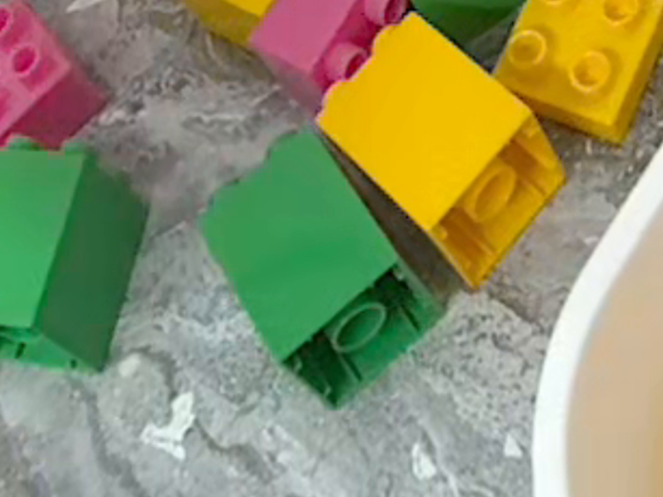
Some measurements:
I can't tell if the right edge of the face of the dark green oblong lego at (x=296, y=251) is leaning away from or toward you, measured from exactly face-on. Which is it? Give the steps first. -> Normal (right, down, forward): [-0.37, -0.35, -0.86]
Result: Toward me
